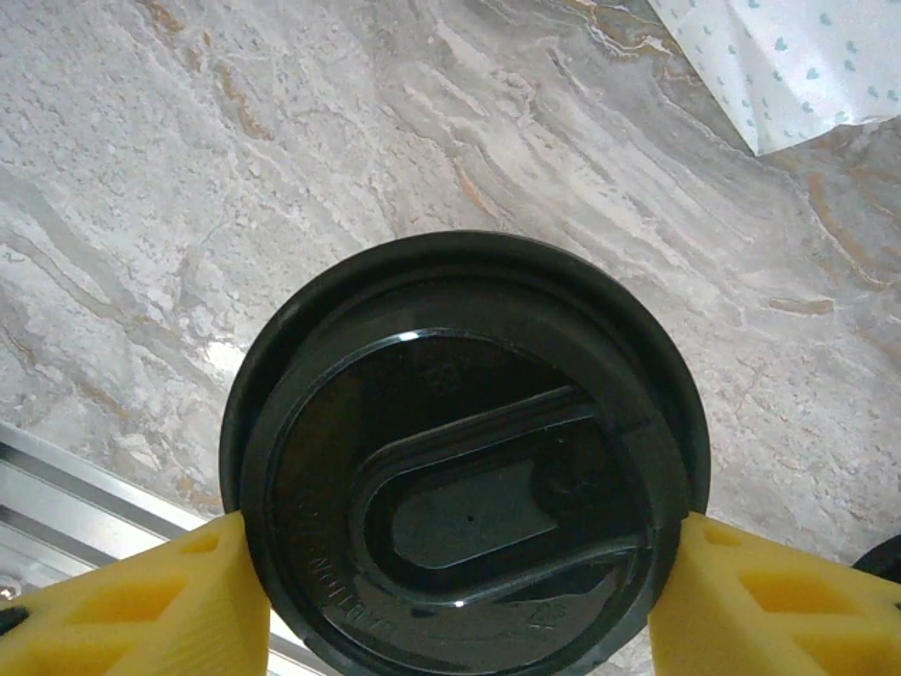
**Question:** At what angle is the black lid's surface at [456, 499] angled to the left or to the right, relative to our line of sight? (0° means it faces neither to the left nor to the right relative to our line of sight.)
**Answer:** to the left by 7°

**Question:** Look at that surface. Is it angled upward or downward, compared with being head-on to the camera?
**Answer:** downward

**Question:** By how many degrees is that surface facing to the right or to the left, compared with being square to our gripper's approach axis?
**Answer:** to the left by 6°

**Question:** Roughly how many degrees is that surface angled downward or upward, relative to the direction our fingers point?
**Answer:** upward by 14°

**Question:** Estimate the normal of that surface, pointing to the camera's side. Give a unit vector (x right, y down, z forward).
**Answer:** x=-0.11, y=0.19, z=-0.98

